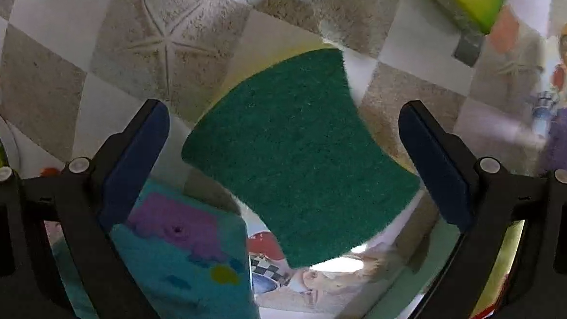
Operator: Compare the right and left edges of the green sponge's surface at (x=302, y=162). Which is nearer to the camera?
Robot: Left.
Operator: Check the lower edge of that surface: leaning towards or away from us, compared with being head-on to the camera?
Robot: Away.
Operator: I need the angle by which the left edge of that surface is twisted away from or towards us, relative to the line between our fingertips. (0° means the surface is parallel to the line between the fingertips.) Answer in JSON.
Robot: {"direction": "towards", "degrees": 5}
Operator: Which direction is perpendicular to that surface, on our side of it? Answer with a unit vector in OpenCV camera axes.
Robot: x=0.11, y=0.42, z=-0.90
